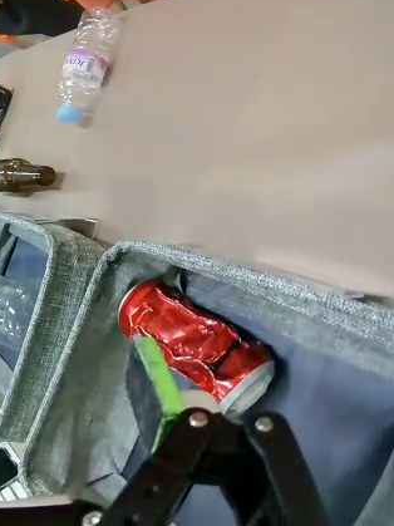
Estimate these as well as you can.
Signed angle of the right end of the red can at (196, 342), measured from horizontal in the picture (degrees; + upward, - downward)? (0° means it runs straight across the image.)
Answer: -38
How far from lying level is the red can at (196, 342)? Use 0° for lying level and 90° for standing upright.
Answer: 5 degrees
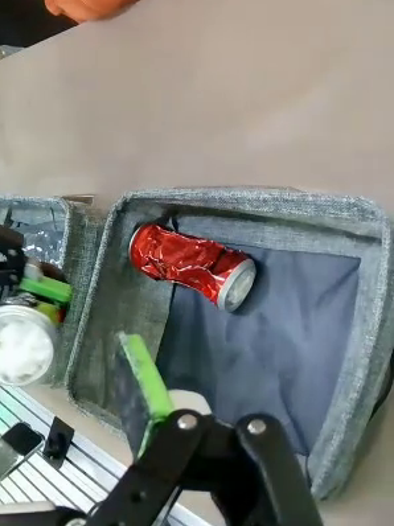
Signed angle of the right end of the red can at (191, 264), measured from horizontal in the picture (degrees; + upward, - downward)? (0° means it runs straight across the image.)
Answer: -19
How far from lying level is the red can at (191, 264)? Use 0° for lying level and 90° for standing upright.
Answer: 5 degrees
